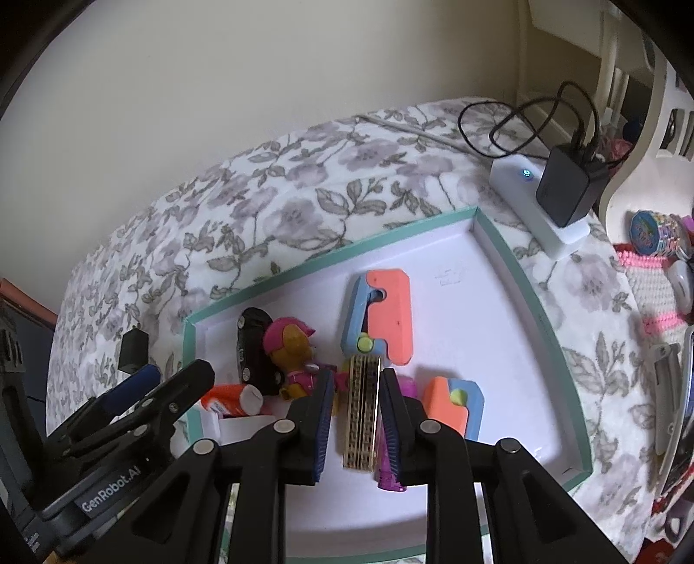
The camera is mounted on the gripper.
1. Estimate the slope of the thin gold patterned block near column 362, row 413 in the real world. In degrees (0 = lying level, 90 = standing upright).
11 deg.
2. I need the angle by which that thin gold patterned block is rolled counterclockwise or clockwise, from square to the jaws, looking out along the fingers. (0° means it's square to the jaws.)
2 deg CW.
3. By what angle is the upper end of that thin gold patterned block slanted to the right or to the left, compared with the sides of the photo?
2 deg right.
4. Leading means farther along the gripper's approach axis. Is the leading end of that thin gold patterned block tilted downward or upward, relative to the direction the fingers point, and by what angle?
64 deg up.
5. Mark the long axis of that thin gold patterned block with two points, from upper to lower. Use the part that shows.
column 364, row 353 and column 360, row 471
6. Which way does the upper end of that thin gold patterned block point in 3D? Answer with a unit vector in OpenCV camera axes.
(0.03, -0.96, 0.28)
